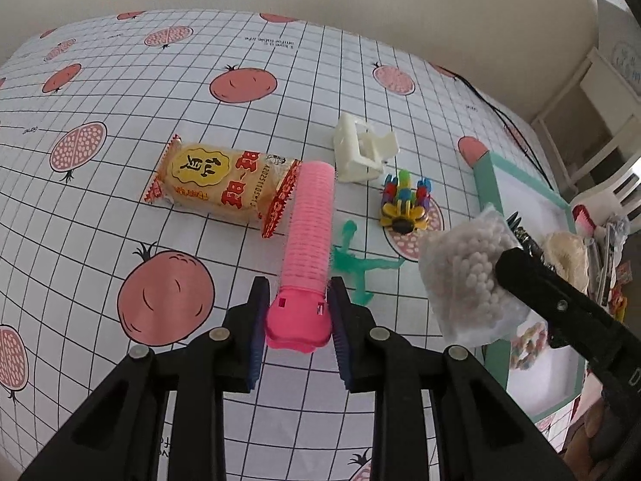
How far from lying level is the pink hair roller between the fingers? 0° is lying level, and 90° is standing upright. 11°
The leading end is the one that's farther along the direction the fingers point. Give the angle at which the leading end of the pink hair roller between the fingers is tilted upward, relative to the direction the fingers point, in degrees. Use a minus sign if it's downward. 37
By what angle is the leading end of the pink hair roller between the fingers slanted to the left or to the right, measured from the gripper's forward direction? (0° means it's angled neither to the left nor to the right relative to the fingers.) 10° to the right
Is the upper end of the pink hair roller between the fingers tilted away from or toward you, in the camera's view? away from me
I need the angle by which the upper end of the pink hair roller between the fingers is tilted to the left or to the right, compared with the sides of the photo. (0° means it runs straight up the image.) 7° to the right
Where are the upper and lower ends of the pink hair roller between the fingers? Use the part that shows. column 318, row 161 and column 294, row 351
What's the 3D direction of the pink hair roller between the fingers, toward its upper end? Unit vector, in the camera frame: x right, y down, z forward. x=0.08, y=-0.83, z=0.55
